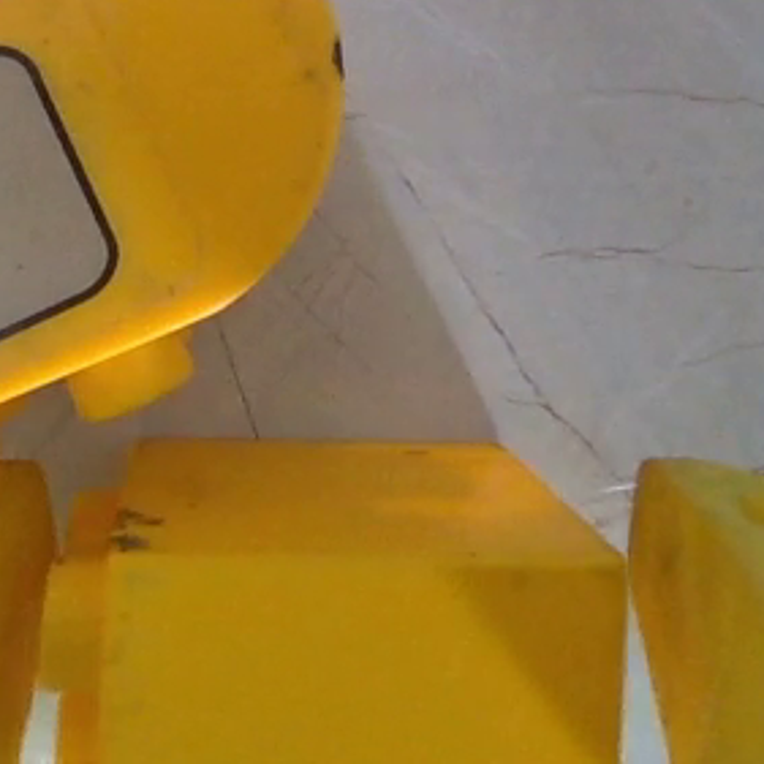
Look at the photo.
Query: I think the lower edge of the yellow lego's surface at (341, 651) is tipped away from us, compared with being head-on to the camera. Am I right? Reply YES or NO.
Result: YES
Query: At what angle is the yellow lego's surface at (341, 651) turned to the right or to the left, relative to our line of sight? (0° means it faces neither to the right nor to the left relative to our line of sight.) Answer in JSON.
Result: {"direction": "right", "degrees": 4}
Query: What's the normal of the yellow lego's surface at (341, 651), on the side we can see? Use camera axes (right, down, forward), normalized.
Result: (0.10, 0.16, -0.98)
